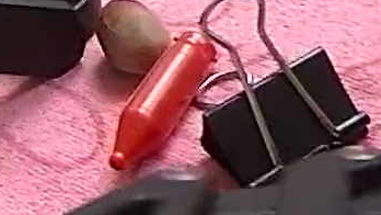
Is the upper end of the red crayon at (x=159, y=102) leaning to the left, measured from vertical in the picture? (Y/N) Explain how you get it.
Ends: upper (x=205, y=35); lower (x=115, y=170)
Result: N
